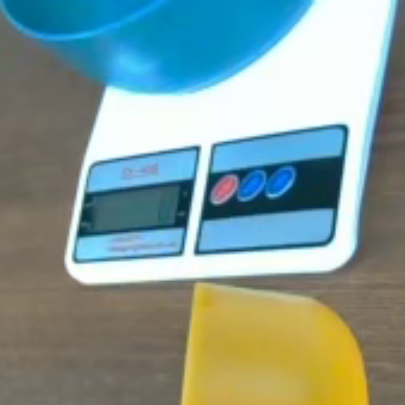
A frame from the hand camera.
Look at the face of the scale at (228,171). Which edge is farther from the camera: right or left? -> The left edge.
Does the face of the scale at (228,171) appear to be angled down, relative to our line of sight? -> No.
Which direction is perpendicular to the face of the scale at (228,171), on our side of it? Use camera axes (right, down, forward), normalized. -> x=-0.49, y=-0.44, z=-0.75
